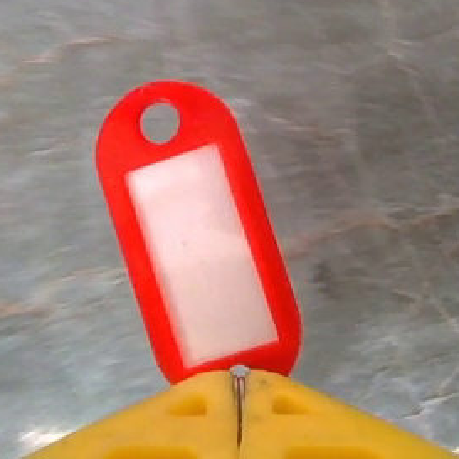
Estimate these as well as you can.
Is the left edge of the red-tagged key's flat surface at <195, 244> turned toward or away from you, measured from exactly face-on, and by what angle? Away by 6°.
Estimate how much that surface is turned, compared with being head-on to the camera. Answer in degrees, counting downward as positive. 3
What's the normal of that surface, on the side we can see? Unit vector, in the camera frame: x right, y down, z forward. x=-0.05, y=0.03, z=-1.00
